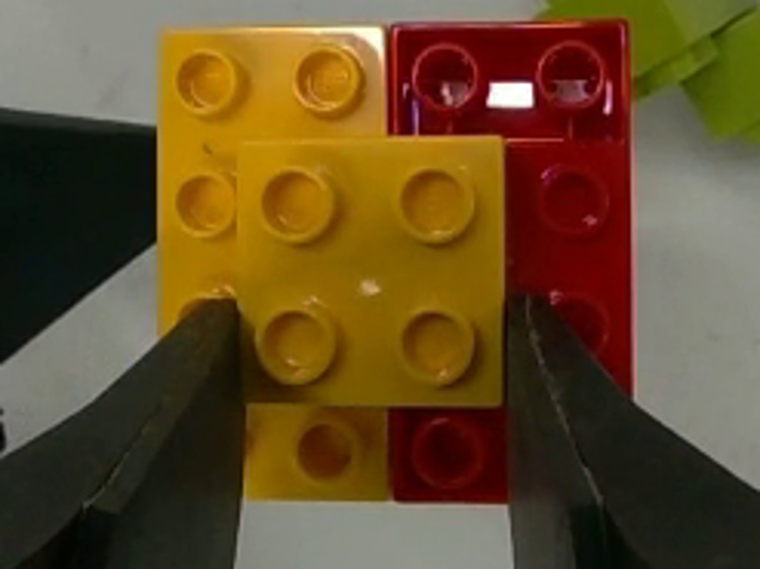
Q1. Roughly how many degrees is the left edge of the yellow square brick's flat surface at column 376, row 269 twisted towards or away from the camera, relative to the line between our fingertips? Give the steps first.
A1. Normal (right, down, forward): x=-0.07, y=0.10, z=-0.99
Line between the fingertips: x=1.00, y=-0.01, z=-0.04
Result: 2° away.

